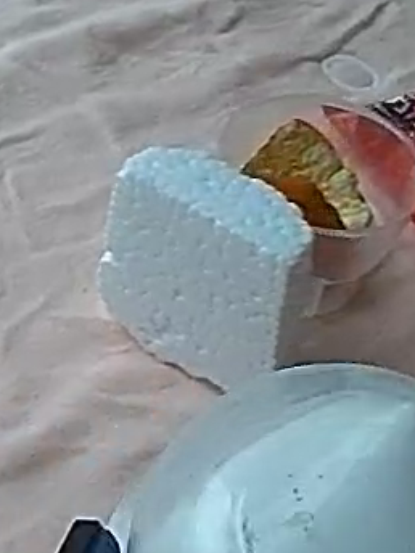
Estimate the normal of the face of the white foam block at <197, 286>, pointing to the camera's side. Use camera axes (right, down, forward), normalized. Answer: (-0.57, 0.52, -0.63)
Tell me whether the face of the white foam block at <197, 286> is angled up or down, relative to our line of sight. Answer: down
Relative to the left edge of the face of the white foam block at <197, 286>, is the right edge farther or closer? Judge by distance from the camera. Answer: closer
